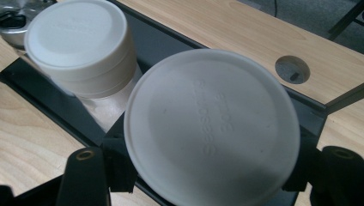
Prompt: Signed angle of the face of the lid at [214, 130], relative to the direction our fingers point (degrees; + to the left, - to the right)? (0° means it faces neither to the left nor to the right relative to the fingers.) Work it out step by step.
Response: Normal (right, down, forward): x=-0.01, y=-0.45, z=-0.89
Fingers: x=-0.01, y=-0.31, z=0.95
Result: 1

